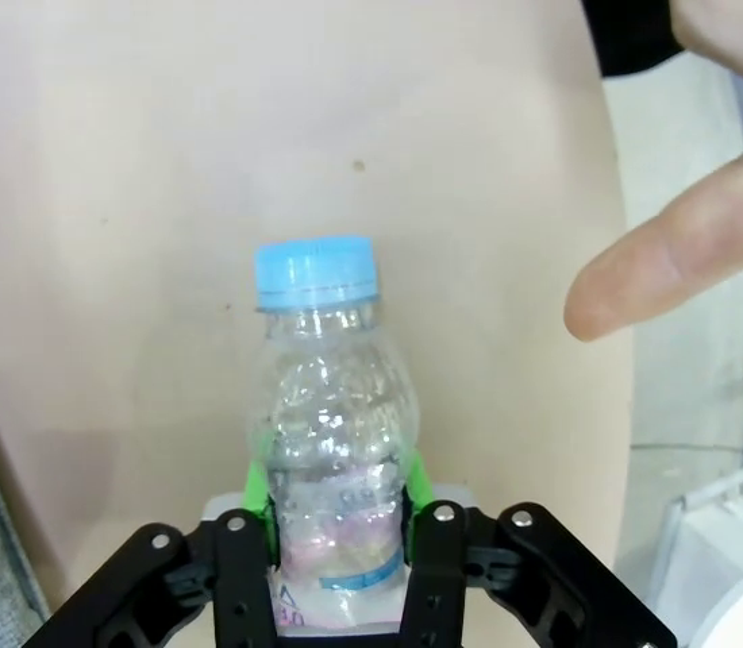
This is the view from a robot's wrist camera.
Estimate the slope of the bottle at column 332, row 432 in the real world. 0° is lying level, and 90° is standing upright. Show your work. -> Ends: upper column 317, row 237; lower column 346, row 627
Axis, lower to upper (right, down, forward): (-0.08, -0.99, 0.13)
Up: (0.10, 0.14, -0.98)
Result: 16°.
